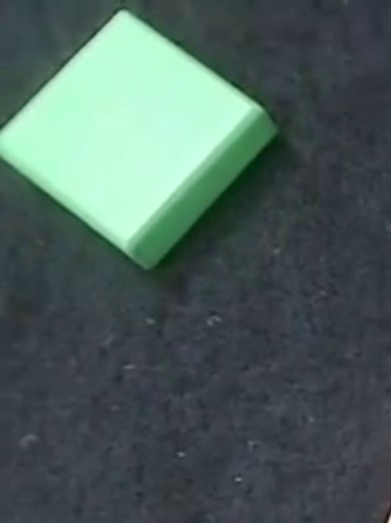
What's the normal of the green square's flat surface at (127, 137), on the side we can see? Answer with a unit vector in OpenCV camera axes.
(-0.41, -0.39, -0.83)

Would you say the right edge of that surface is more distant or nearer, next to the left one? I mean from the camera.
nearer

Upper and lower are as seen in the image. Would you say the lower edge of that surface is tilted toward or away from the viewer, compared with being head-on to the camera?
toward

